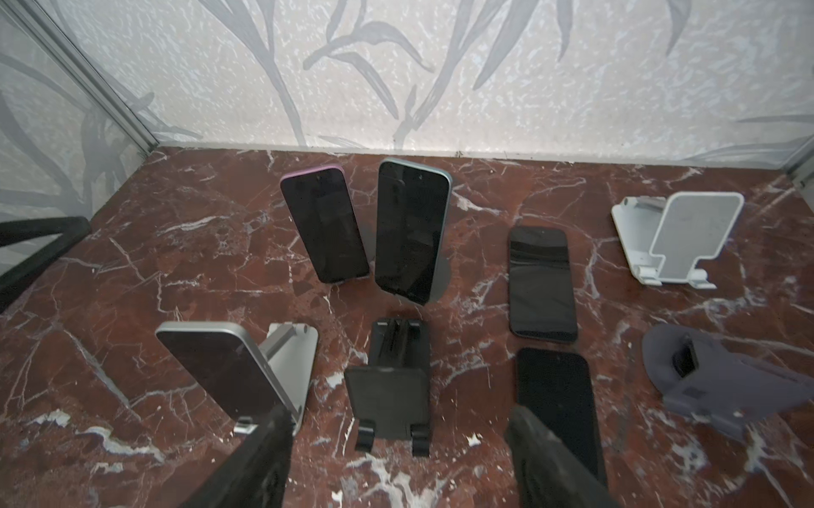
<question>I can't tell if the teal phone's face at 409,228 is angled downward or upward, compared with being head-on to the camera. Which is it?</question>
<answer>down</answer>
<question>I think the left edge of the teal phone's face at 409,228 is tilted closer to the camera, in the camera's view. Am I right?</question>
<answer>no</answer>
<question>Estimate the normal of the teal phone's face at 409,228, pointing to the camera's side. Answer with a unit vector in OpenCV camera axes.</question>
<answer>(-0.39, 0.50, -0.77)</answer>
